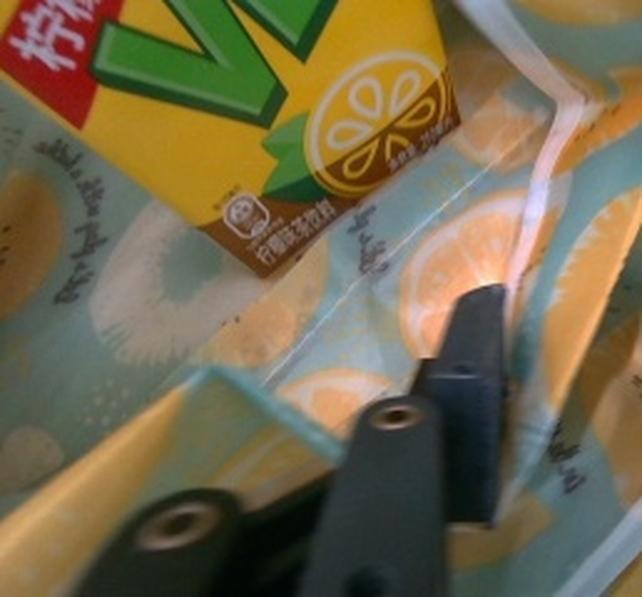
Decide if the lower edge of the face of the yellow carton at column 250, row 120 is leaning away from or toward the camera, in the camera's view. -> away from the camera
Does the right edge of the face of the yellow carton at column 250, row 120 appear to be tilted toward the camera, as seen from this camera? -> no
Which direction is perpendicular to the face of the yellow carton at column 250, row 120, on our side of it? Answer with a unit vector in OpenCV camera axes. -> (0.47, 0.65, -0.60)
